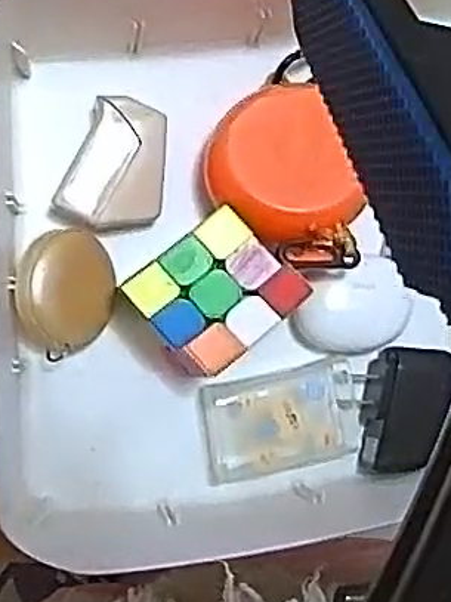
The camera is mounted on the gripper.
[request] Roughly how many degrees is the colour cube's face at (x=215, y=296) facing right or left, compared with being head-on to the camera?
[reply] Right by 8°.
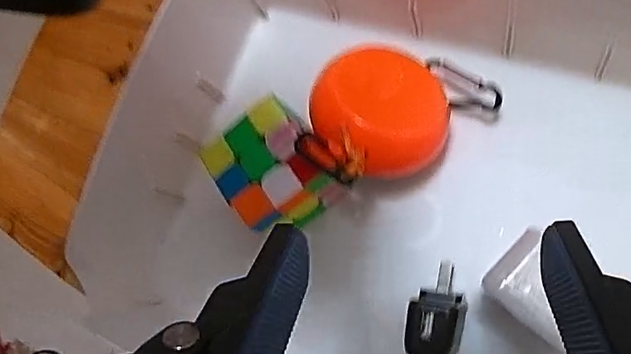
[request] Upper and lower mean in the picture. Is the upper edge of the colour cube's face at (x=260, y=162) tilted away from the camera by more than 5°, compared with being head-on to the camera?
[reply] Yep.
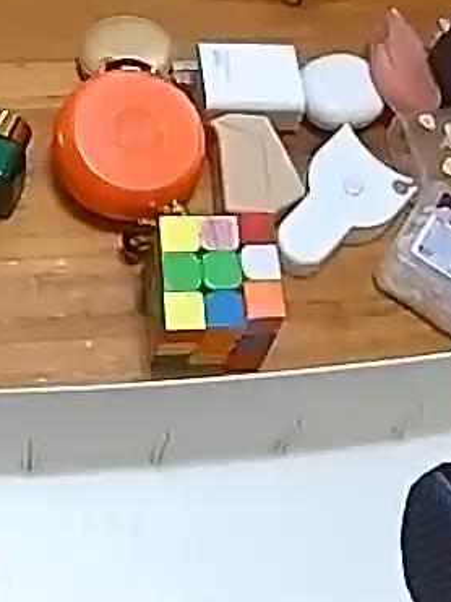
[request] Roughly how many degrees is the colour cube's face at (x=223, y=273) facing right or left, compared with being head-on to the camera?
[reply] Right by 13°.
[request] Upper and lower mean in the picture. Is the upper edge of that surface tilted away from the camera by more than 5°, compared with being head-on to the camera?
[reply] Yep.
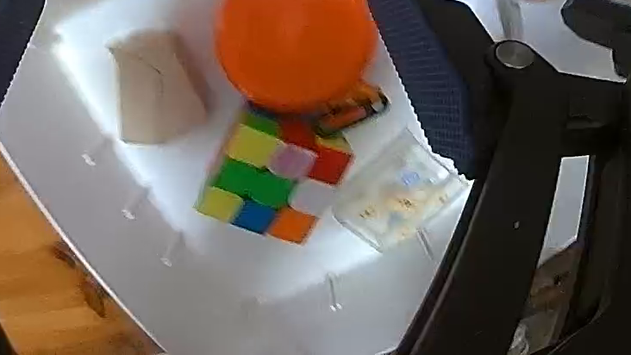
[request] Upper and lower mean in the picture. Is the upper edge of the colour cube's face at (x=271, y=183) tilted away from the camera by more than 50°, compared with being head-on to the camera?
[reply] Nope.
